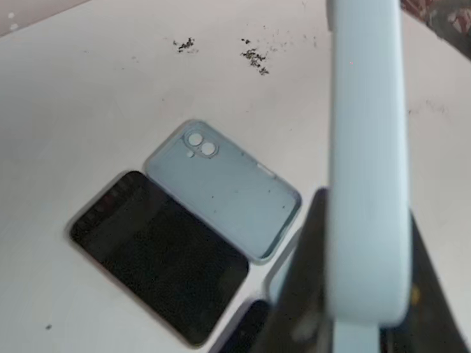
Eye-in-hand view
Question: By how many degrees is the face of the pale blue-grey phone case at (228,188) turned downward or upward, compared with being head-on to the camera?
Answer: Up by 31 deg

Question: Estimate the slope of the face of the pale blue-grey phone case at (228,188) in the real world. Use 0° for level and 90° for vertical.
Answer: 1 deg

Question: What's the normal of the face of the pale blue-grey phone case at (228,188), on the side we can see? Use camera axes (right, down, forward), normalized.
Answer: (0.13, -0.53, -0.84)

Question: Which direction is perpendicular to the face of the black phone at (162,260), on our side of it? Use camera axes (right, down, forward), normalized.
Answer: (0.13, -0.51, -0.85)

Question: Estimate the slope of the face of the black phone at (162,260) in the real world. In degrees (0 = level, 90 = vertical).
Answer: 1 deg

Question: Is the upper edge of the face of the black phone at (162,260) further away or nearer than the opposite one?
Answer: Further away

